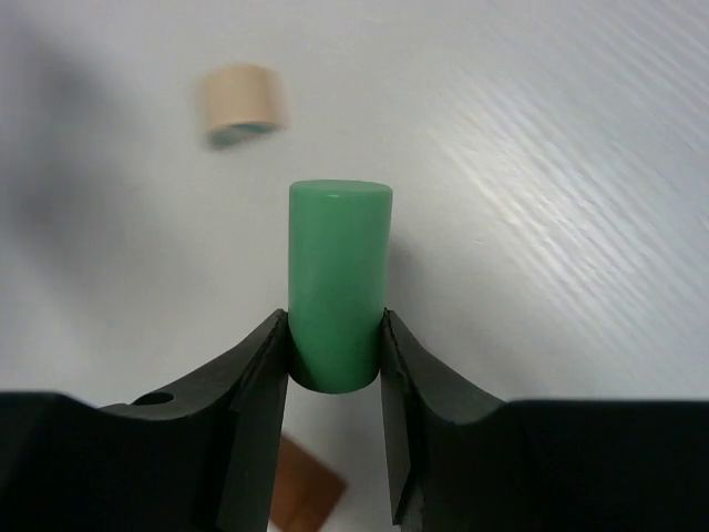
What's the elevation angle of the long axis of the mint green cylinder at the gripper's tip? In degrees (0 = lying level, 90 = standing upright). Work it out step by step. Ends: upper x=343, y=180; lower x=335, y=393
Axis, lower to upper (right, down, forward): (0.04, -0.96, -0.27)
Up: (-0.29, 0.02, -0.96)
Result: 13 degrees
